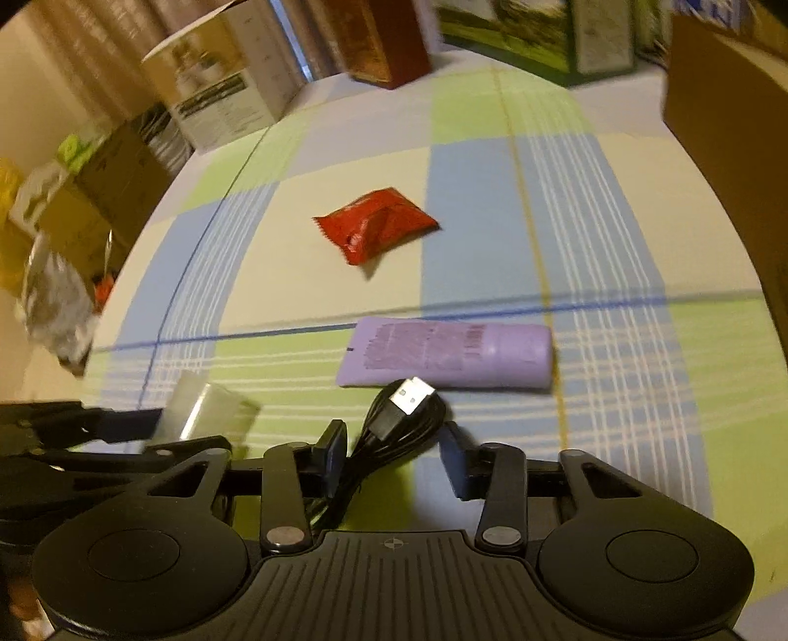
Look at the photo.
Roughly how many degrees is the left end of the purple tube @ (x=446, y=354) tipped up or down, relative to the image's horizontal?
Up by 3°.
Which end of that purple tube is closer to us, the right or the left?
Right.
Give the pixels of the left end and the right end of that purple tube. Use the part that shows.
(x=337, y=347) and (x=554, y=360)
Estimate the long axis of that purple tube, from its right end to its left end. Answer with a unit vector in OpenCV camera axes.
x=-0.84, y=-0.01, z=0.55
